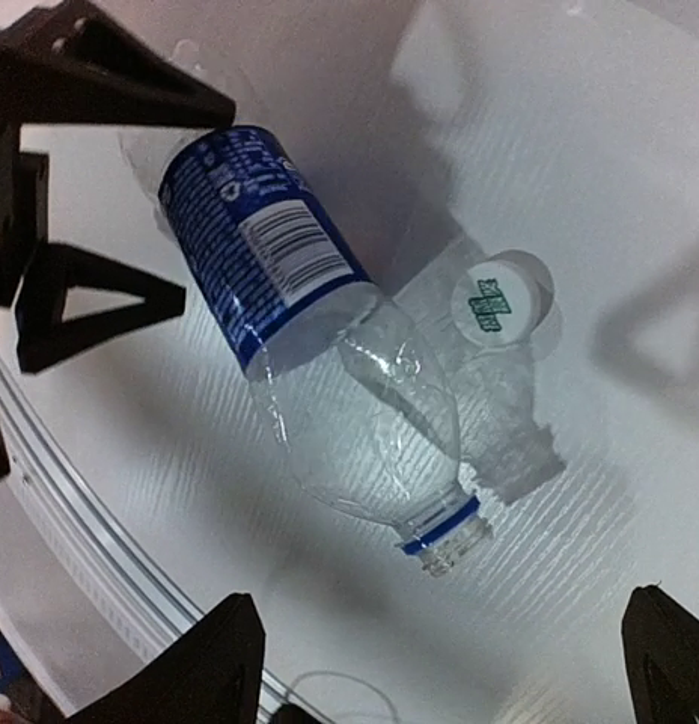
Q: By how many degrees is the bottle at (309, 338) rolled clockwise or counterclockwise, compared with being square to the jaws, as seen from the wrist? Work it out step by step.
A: Ends: upper (180, 100); lower (454, 566)
Axis, lower to upper (right, down, forward): [-0.52, -0.85, 0.11]
Fingers: [0.15, -0.42, 0.90]
Result: 34 degrees counterclockwise
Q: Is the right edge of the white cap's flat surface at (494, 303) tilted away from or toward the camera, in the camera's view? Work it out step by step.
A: Normal (right, down, forward): [-0.57, 0.19, -0.80]
Result: toward the camera
